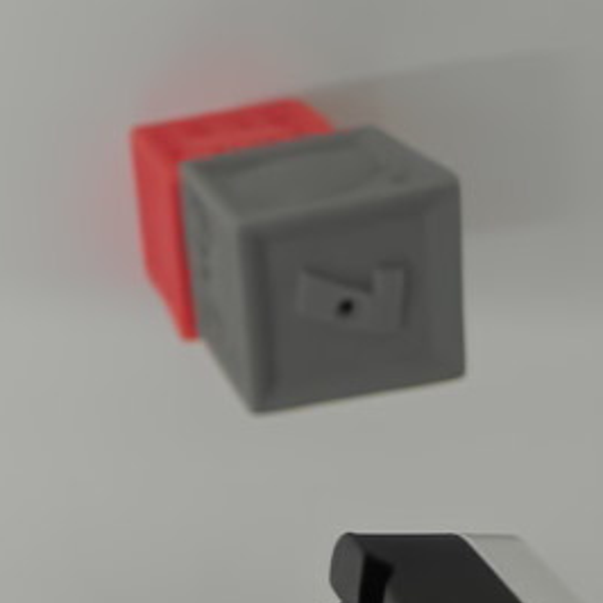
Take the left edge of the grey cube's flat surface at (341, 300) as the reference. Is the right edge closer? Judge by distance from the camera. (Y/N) N
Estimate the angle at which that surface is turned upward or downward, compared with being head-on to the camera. 22 degrees down
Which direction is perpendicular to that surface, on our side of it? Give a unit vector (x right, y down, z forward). (0.28, 0.35, -0.89)
